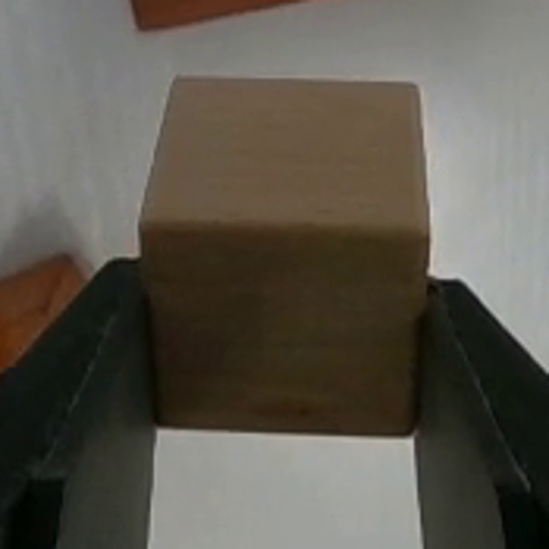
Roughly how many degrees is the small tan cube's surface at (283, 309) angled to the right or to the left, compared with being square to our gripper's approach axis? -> 2 deg left
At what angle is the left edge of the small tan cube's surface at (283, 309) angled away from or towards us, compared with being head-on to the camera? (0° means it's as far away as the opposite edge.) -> 2 deg away
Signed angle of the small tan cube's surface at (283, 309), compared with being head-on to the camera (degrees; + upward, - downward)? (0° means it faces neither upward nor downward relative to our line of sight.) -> -37
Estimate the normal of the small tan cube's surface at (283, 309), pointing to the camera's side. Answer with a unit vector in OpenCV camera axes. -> [-0.04, 0.59, -0.81]
